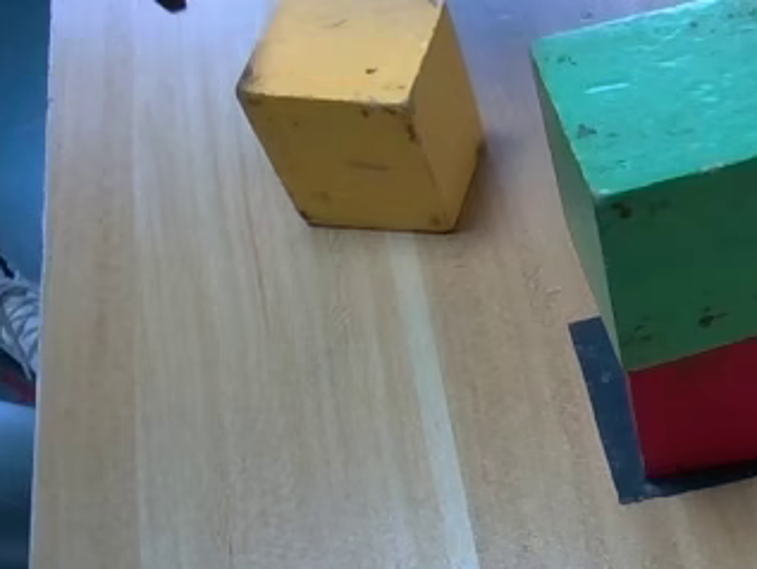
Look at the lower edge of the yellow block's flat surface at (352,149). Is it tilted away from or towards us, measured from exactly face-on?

away

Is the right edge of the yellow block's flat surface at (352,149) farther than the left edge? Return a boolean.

false

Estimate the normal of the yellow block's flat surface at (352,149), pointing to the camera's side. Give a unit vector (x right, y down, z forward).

(-0.28, 0.70, -0.66)

